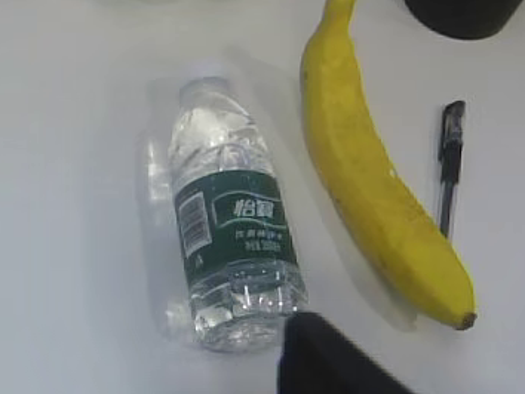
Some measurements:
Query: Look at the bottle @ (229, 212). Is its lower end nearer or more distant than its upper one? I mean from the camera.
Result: Nearer
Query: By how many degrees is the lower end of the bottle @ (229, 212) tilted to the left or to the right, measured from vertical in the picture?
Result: To the right by 13°
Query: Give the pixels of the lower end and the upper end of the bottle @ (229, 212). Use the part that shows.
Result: (260, 349) and (199, 79)
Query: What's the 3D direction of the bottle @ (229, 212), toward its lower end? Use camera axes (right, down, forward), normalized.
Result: (0.21, 0.84, -0.49)
